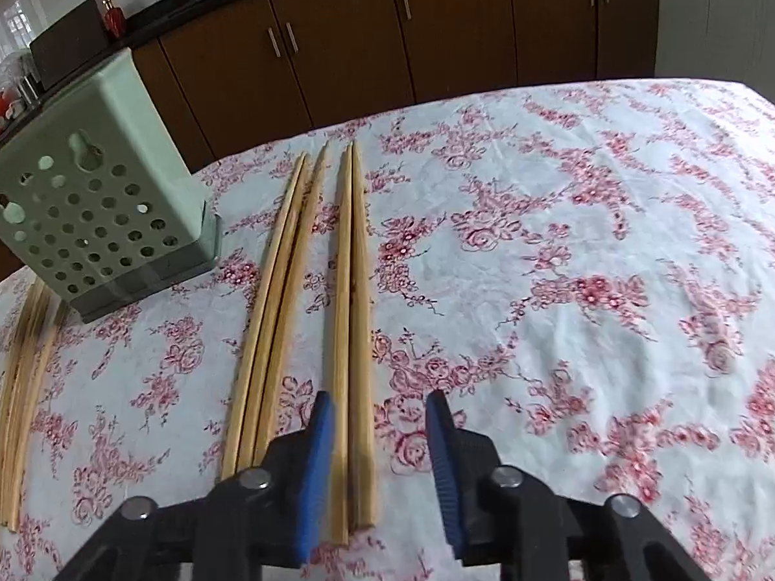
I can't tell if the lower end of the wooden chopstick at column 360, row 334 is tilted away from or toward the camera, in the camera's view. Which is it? Toward.
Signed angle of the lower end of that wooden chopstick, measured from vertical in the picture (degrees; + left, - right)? -1
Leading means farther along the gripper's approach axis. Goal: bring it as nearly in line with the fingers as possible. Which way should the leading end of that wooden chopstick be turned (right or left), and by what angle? Turn it right by 3 deg.
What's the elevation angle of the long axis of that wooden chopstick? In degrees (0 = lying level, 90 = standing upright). 0 deg.
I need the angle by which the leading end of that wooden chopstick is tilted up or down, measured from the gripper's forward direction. Up by 37 deg.
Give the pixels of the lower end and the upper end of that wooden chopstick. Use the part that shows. column 365, row 529 and column 358, row 139
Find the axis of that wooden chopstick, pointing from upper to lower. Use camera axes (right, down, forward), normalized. [0.06, 0.76, -0.65]
